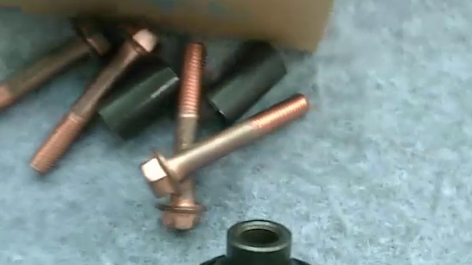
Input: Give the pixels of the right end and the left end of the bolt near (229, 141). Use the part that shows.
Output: (307, 100) and (147, 182)
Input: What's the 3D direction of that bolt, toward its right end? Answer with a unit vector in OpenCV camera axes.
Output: [0.83, -0.42, 0.37]
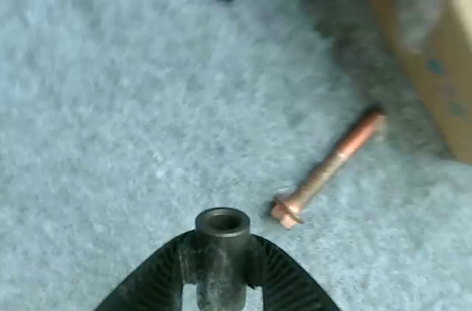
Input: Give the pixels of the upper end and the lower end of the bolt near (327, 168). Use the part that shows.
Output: (382, 110) and (277, 221)
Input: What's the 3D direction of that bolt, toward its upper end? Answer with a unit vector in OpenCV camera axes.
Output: [0.68, -0.74, -0.03]
